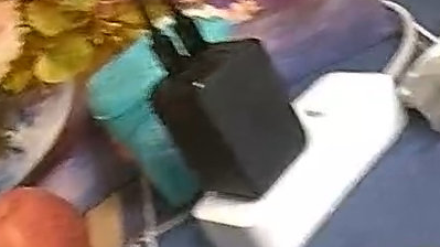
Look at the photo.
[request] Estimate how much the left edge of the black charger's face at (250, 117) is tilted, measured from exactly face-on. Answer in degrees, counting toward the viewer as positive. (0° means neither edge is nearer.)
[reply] 40
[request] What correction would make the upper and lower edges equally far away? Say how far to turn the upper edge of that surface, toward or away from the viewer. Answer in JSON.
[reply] {"turn": "away", "degrees": 3}
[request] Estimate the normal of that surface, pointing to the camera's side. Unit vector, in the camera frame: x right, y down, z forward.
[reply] x=0.61, y=0.03, z=-0.79
